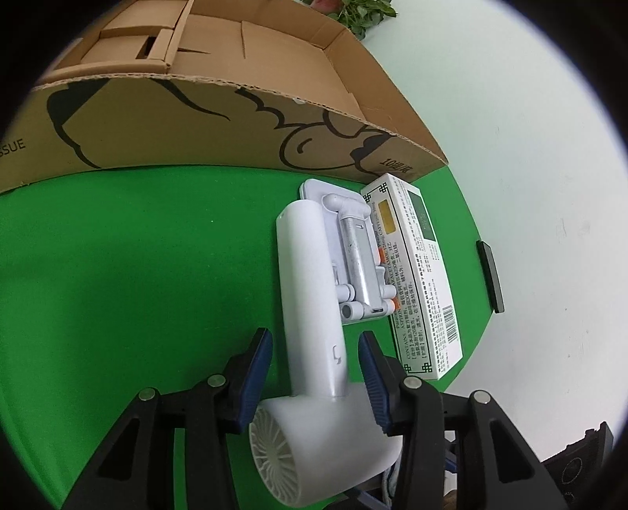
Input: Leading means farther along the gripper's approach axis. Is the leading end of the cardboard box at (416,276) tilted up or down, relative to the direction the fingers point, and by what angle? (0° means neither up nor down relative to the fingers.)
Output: 63 degrees up
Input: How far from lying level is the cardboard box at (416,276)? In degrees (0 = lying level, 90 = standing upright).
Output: 1 degree
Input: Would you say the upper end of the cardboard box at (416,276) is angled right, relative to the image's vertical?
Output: no
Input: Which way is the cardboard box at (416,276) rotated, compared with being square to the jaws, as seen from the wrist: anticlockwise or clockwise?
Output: anticlockwise
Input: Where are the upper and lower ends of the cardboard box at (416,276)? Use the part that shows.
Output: (385,175) and (435,379)
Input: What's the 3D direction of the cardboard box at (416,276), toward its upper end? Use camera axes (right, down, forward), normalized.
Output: x=-0.18, y=-0.95, z=0.26
